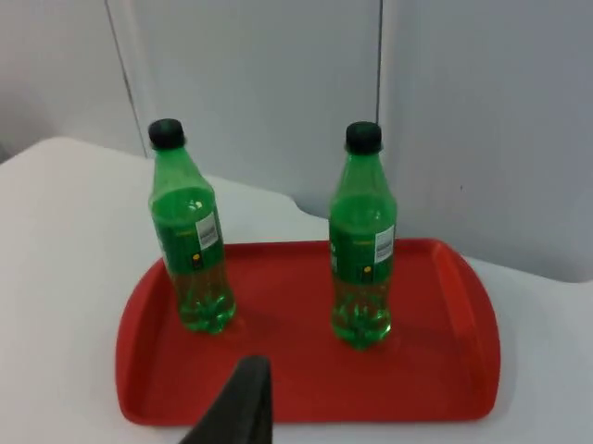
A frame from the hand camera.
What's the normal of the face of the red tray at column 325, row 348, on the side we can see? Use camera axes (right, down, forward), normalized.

x=-0.05, y=-0.80, z=-0.60

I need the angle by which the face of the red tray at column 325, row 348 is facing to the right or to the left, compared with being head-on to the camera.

Left by 1°

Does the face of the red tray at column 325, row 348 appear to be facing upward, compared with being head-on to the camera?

Yes

